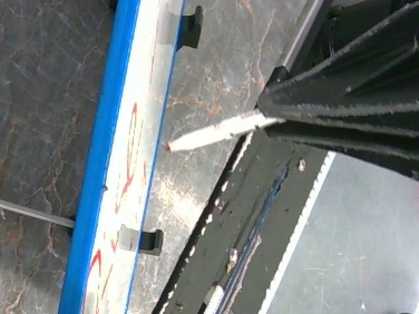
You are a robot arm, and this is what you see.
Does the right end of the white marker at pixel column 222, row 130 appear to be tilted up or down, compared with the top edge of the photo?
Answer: up
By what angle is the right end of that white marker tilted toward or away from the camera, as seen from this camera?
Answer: toward the camera by 6 degrees
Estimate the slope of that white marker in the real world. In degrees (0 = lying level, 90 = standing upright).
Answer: 58 degrees
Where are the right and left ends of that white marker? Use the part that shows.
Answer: column 281, row 111 and column 167, row 148
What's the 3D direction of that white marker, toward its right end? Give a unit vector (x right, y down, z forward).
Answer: x=0.95, y=-0.27, z=-0.14
